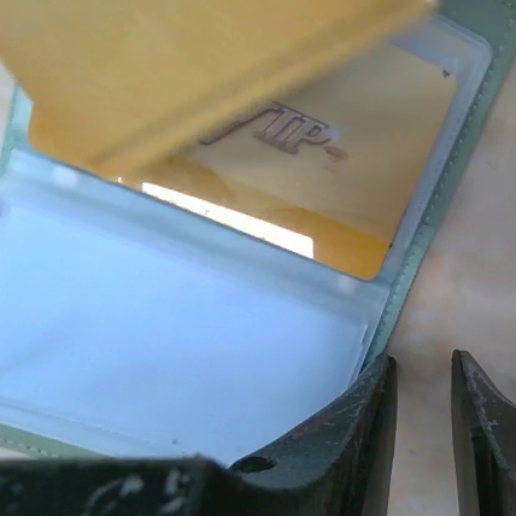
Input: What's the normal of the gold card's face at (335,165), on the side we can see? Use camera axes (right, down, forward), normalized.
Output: x=-0.11, y=0.25, z=-0.96
